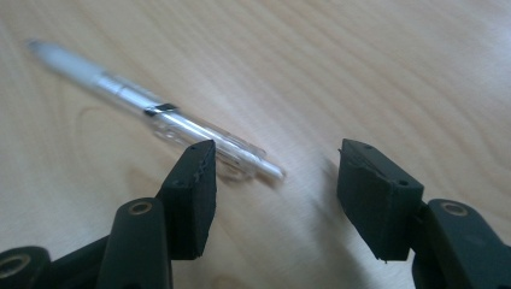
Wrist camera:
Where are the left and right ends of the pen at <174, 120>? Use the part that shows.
<27, 42> and <282, 178>
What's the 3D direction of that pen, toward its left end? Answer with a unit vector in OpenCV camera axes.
x=-0.87, y=-0.45, z=0.21
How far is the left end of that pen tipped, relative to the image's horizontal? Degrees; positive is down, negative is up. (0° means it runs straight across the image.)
-28
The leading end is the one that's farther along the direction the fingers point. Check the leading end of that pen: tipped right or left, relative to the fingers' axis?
Left.
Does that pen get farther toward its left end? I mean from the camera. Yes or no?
Yes.
